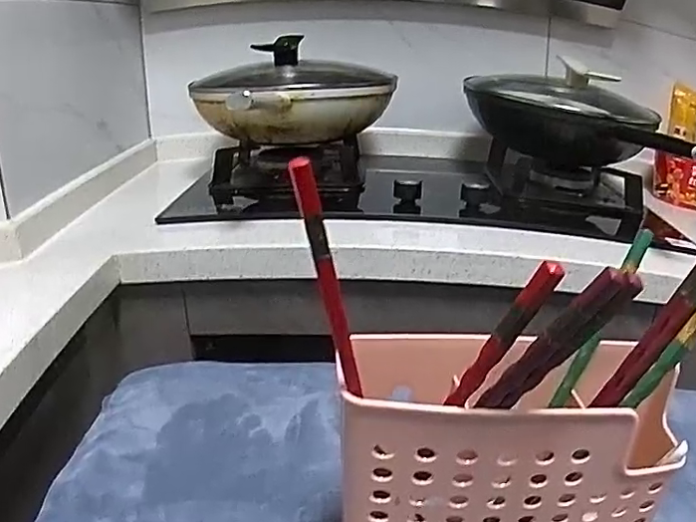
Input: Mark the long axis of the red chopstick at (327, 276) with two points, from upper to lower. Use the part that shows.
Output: (297, 157) and (355, 397)
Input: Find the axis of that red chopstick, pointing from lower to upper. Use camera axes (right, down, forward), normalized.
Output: (-0.18, -0.86, -0.47)
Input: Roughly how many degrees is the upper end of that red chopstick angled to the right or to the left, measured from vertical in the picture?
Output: 14 deg to the left
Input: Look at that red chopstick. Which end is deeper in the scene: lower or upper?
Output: the lower end
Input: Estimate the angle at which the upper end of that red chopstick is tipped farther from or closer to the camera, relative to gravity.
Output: 7 deg closer to the camera
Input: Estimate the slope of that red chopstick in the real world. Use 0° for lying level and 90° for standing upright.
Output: 77 deg
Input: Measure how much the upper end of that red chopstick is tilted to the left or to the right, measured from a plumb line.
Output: 11 deg to the left
